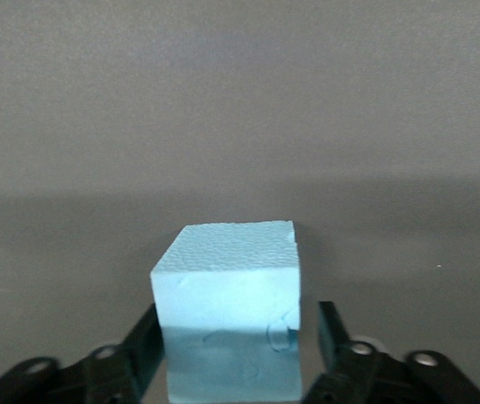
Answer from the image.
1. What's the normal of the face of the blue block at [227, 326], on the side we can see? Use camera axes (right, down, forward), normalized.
(-0.08, 0.21, -0.97)
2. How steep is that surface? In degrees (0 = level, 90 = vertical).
1°
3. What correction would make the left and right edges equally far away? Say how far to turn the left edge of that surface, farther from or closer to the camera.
Turn it closer to the camera by 7°
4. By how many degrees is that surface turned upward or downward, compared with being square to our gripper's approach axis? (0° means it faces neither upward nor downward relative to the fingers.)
Down by 8°
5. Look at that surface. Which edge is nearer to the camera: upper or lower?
Upper
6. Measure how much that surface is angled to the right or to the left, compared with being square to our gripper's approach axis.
Left by 1°
